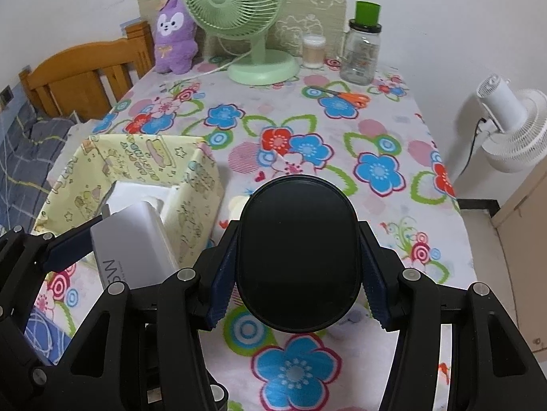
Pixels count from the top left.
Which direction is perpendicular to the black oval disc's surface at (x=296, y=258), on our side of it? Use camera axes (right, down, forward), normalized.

x=-0.09, y=-0.43, z=-0.90

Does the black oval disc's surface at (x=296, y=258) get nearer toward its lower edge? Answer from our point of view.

yes

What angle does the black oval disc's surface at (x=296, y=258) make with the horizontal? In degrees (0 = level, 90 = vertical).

8 degrees

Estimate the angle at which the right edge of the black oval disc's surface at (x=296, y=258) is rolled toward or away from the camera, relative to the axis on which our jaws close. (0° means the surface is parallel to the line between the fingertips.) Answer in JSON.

{"direction": "none", "degrees": 0}

